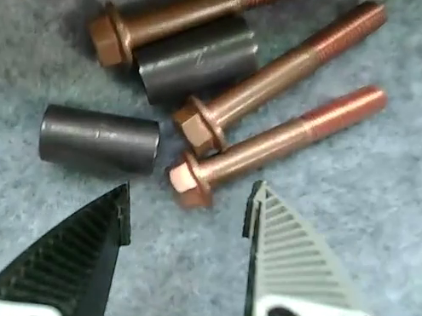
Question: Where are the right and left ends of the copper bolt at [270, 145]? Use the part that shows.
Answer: [385, 93] and [173, 189]

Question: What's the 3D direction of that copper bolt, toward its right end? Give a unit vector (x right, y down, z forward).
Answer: [0.88, -0.40, 0.26]

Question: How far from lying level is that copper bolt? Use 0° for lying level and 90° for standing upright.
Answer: 8°

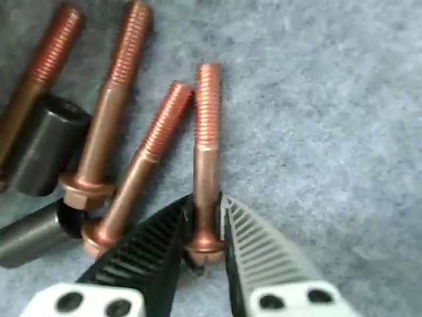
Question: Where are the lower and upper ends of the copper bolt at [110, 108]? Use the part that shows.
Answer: [77, 209] and [143, 3]

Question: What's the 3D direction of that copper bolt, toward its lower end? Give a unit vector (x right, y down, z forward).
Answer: [-0.36, 0.91, 0.18]

